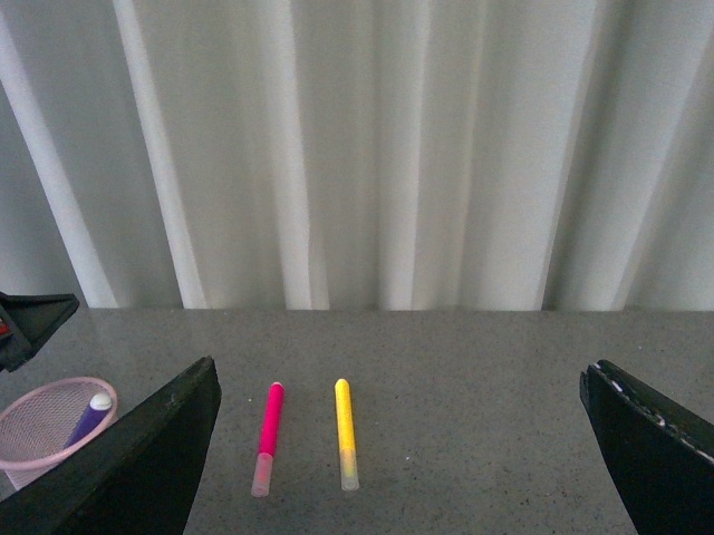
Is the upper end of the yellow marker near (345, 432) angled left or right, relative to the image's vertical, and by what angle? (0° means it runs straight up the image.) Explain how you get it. Ends: upper (341, 379); lower (350, 490)
Result: left by 5 degrees
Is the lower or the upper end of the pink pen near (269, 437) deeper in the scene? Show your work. Ends: lower (258, 496); upper (278, 382)
Axis, upper to lower (right, down, forward): x=0.02, y=0.50, z=-0.86
Result: the upper end
